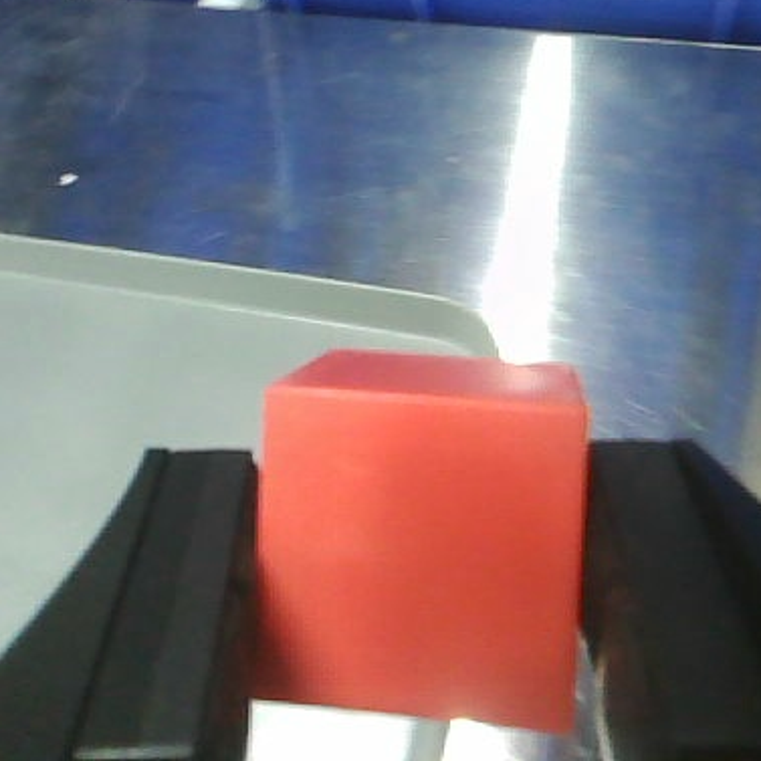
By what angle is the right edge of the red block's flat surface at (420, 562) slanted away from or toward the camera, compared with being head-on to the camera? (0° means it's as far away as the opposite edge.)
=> 4 deg toward the camera
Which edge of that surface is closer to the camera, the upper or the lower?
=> the upper edge
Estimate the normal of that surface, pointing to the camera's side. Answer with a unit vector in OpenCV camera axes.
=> [-0.11, 0.20, -0.97]
